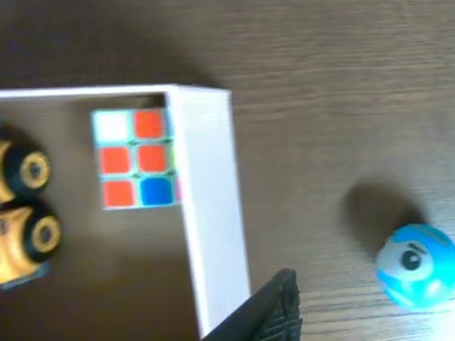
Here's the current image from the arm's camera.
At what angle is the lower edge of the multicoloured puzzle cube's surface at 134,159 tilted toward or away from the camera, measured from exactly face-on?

Away by 9°.

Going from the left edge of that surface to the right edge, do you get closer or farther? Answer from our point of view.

Closer.

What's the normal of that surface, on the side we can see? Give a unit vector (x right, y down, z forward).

(-0.23, 0.16, -0.96)

